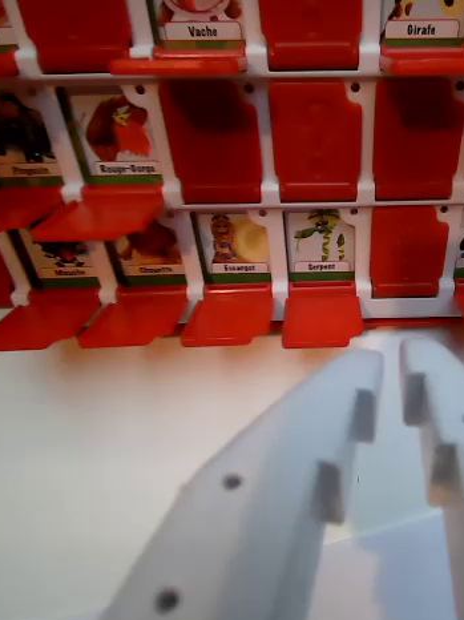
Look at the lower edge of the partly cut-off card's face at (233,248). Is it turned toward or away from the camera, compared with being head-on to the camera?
Away from the camera.
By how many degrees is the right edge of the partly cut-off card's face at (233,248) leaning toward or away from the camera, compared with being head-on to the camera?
12 degrees toward the camera.
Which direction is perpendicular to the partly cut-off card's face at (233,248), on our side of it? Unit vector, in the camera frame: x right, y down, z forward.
[-0.17, 0.61, -0.78]
